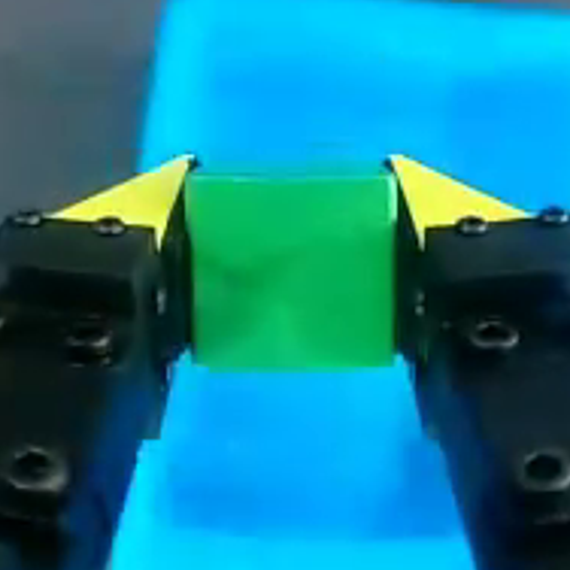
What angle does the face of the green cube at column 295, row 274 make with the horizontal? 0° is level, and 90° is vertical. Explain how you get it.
Normal (right, down, forward): x=-0.03, y=0.28, z=-0.96
Up: x=0.02, y=0.25, z=-0.97
Result: 3 degrees
